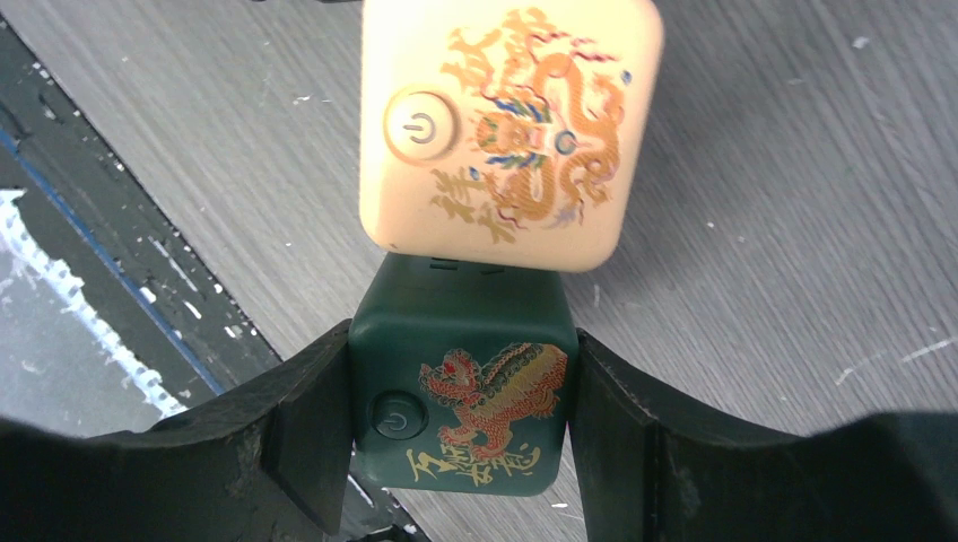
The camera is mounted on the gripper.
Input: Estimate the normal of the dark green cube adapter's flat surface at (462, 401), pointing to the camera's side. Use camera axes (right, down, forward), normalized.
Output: (-0.03, 0.38, -0.92)
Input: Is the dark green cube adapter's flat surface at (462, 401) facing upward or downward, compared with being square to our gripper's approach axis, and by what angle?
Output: 27° up.
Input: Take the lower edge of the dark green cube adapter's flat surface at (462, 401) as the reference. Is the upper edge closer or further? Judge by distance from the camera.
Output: Closer.
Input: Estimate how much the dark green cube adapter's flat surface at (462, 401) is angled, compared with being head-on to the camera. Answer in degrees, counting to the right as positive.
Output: -4
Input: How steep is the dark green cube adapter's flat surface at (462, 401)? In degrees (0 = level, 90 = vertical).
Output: 16°.
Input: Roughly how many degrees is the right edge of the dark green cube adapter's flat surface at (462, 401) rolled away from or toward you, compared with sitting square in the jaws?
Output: 2° toward.
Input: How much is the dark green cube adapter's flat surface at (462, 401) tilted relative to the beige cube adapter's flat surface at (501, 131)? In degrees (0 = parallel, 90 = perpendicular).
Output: 1°.
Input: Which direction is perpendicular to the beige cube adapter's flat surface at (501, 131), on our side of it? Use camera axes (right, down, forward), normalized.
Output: (-0.01, 0.39, -0.92)
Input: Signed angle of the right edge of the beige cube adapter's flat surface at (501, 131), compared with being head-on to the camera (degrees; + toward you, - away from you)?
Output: -2
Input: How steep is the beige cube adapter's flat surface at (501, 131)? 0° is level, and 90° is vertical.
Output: 17°.
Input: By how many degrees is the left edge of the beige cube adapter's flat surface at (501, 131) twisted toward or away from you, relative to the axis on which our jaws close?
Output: 1° away.
